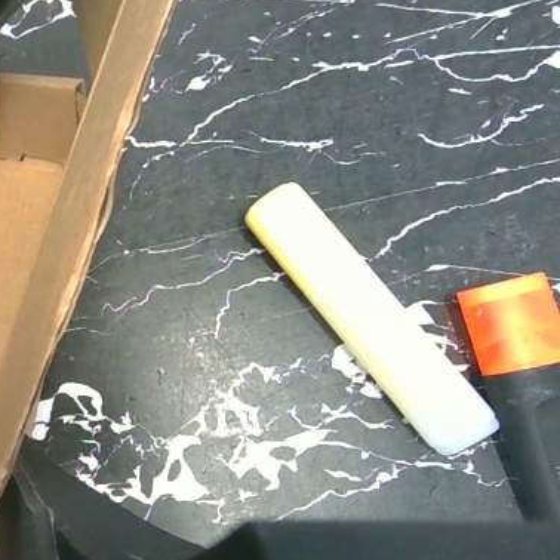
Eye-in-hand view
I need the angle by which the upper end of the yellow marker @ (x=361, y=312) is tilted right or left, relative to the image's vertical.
40° left.
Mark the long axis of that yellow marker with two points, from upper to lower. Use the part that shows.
(x=264, y=194) and (x=472, y=445)
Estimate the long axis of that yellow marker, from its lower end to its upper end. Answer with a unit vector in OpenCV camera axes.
[-0.59, -0.81, -0.01]
